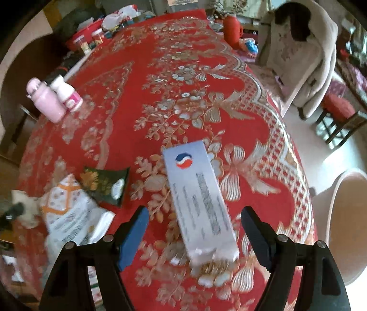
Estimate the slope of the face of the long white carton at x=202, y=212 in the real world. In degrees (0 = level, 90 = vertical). 3°.
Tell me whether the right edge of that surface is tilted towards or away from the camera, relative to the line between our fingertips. Towards.
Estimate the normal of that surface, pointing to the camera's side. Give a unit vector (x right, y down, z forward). x=-0.23, y=-0.43, z=-0.88
